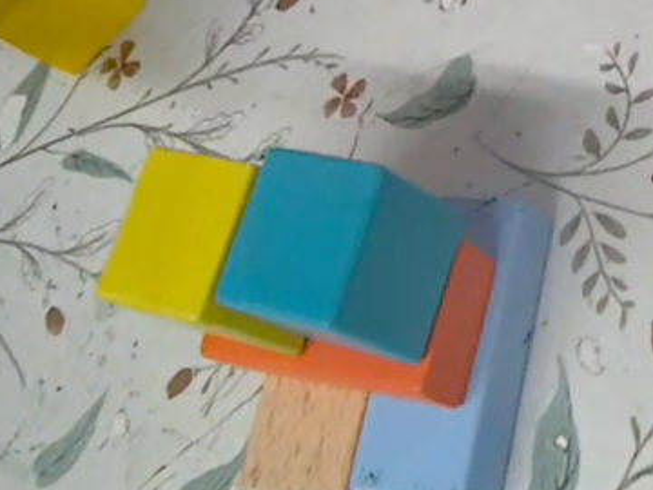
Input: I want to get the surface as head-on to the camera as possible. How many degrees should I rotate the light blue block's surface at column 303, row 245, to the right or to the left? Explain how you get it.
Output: Normal (right, down, forward): (-0.59, -0.28, -0.75)
Result: Turn it 39 deg right
